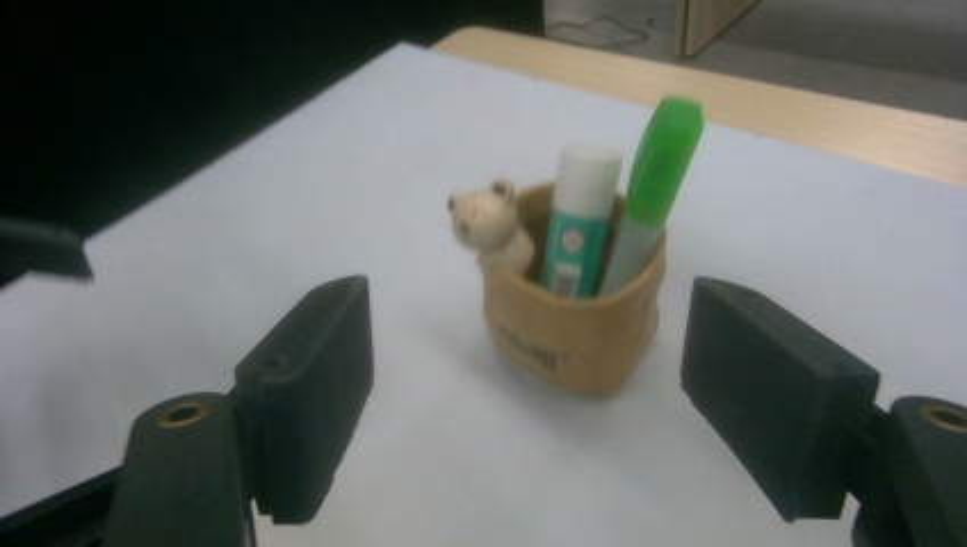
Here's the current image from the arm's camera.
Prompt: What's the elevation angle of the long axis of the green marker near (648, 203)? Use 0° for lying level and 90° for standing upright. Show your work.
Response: Ends: lower (615, 297); upper (684, 99)
Axis, upper to lower (right, down, forward): [-0.13, 0.83, 0.55]
Up: [-0.19, -0.65, -0.74]
Result: 66°

